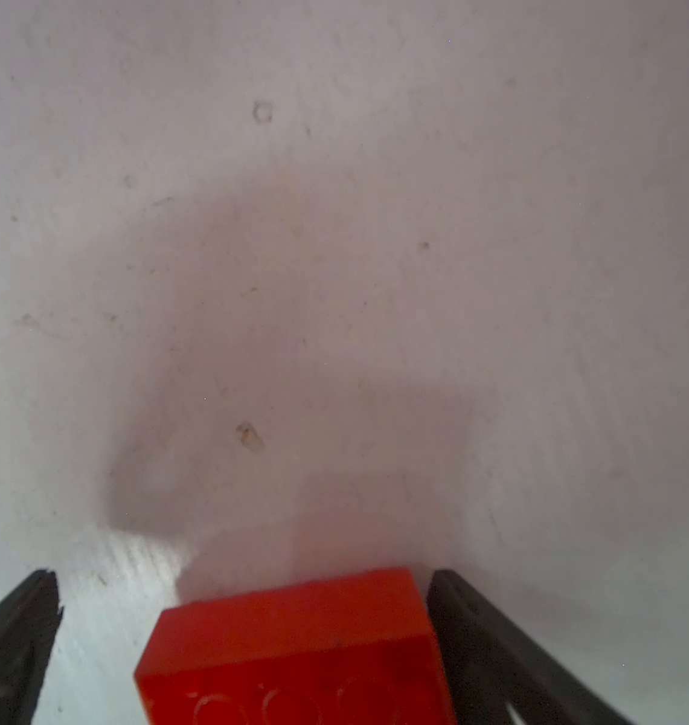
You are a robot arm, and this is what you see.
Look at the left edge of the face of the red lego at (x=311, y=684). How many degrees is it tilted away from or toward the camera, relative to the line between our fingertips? away by 7 degrees
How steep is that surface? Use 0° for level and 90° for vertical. 7 degrees
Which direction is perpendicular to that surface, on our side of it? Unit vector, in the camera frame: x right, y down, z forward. [0.13, 0.04, -0.99]
